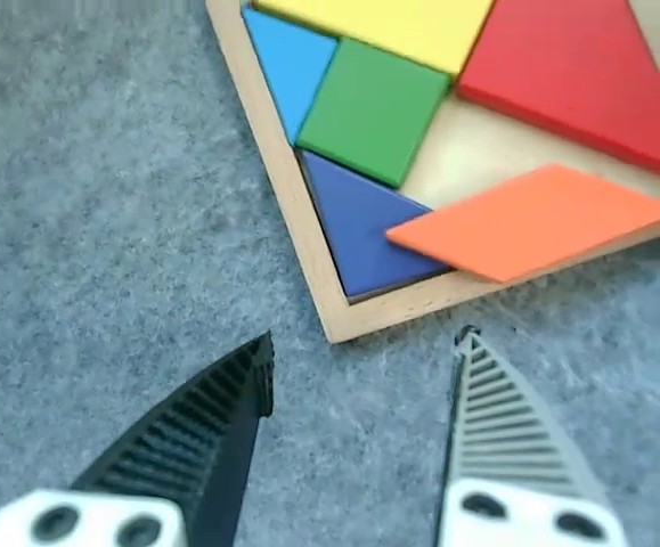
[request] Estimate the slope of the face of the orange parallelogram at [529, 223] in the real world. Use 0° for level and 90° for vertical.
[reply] 3°
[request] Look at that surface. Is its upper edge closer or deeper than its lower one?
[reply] Deeper
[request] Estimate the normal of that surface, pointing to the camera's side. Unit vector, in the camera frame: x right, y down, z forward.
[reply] [-0.14, -0.08, -0.99]
